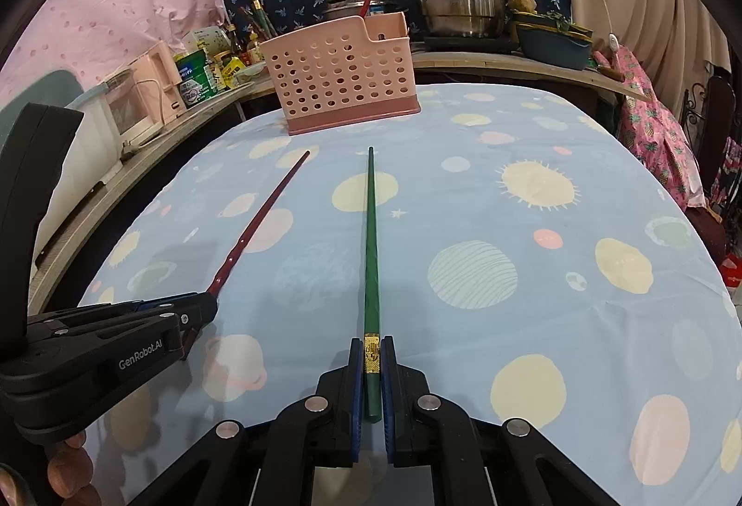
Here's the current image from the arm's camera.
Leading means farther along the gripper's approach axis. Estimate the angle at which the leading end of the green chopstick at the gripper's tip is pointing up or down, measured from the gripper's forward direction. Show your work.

Ends: upper (370, 147); lower (372, 422)
Axis, lower to upper (right, down, forward): (0.00, -0.69, 0.72)
Fingers: (0.00, -0.17, 0.98)
Result: 34 degrees up

